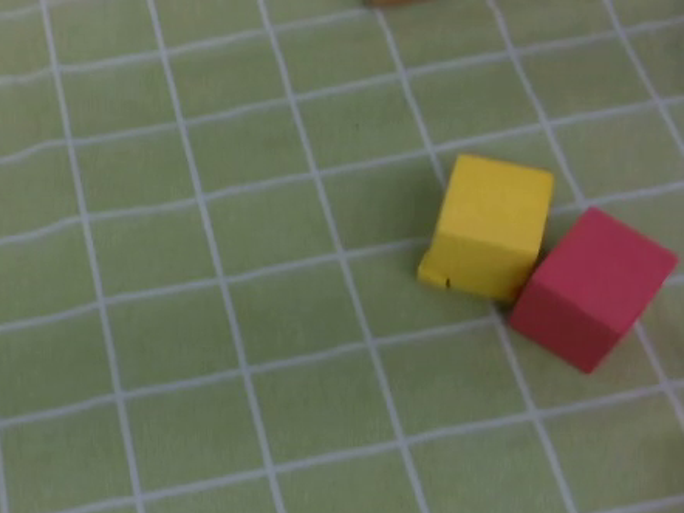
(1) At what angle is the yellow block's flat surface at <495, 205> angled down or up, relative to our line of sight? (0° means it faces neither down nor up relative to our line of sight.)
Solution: 35° up.
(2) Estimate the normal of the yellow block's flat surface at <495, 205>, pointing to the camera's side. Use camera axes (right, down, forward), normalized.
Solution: (0.05, -0.52, -0.85)
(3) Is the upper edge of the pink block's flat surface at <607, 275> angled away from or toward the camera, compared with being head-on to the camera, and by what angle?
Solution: 30° away.
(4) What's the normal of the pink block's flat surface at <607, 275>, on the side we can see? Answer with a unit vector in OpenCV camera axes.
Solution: (0.05, -0.50, -0.86)
